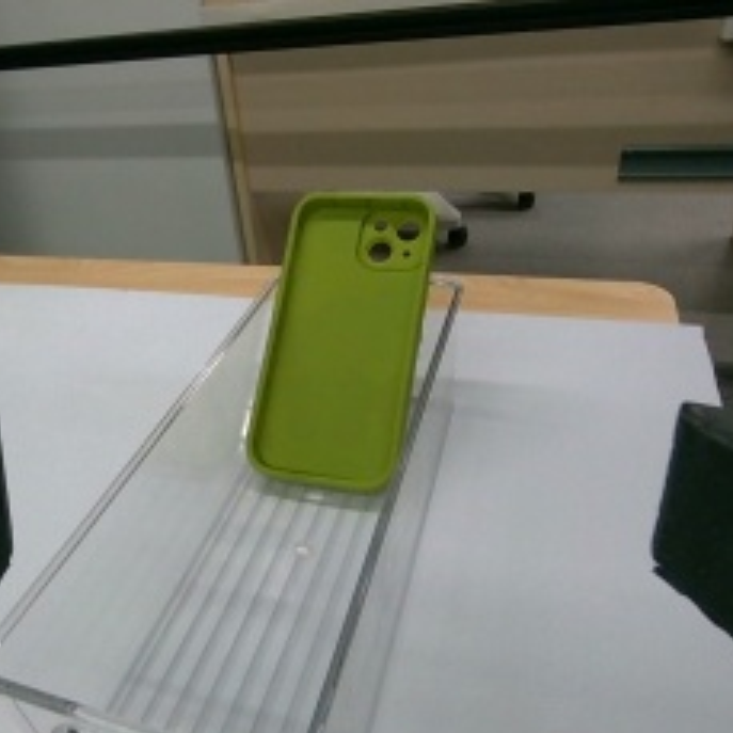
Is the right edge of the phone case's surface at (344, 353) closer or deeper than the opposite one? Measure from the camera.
closer
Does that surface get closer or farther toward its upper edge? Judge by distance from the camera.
farther
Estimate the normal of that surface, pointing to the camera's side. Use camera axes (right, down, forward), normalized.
(-0.15, -0.31, -0.94)
